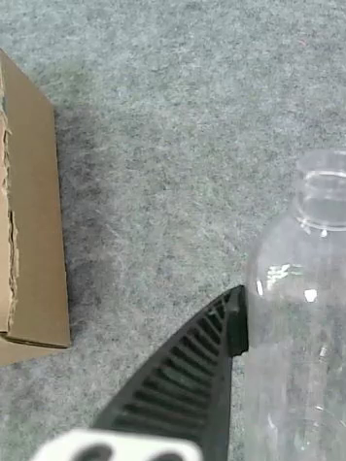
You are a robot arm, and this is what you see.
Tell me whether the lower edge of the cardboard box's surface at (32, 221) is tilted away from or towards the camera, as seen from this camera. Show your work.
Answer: Normal (right, down, forward): (0.96, -0.23, -0.16)
Result: Towards
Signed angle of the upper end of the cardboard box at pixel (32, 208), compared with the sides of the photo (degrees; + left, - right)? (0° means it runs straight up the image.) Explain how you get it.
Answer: Ends: upper (24, 52); lower (41, 358)
Result: 3
